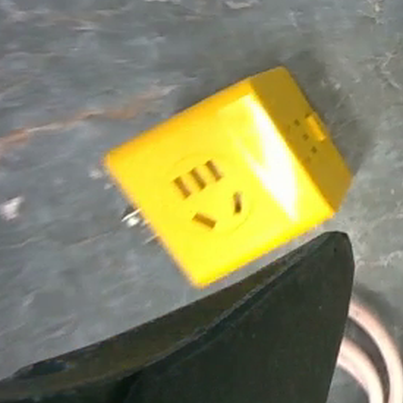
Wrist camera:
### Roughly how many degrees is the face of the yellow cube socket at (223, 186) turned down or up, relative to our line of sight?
15 degrees down

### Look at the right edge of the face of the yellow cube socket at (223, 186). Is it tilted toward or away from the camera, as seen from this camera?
Toward the camera

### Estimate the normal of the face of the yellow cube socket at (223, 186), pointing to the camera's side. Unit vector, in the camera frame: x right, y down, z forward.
[-0.31, 0.27, -0.91]

